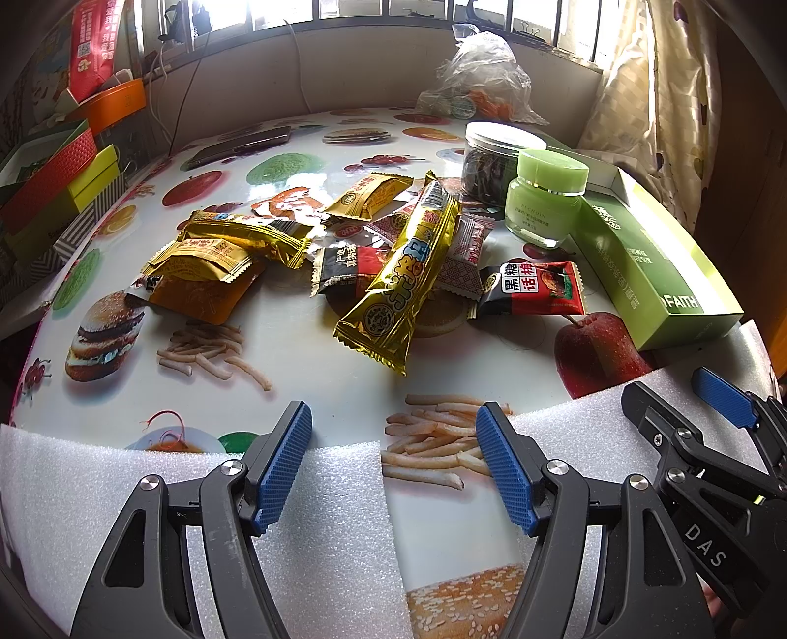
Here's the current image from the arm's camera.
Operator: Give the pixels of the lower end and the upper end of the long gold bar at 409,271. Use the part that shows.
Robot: 365,358 and 453,186
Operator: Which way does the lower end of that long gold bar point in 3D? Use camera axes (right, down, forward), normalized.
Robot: [-0.39, 0.81, -0.43]
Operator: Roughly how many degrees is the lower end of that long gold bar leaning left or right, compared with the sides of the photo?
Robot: 27 deg left
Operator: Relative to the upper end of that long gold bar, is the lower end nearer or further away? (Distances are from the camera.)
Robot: nearer
